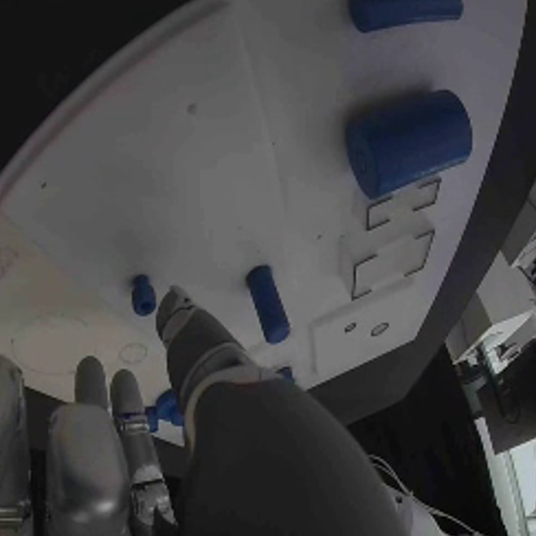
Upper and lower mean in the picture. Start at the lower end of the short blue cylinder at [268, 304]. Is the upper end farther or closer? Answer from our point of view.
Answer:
farther
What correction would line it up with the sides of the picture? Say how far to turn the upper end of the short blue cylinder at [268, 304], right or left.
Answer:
turn it 20 deg right
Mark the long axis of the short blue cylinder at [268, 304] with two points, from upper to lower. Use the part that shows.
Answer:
[255, 268] and [281, 340]
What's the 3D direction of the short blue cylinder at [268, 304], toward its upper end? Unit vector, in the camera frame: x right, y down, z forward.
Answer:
(-0.36, -0.75, 0.56)
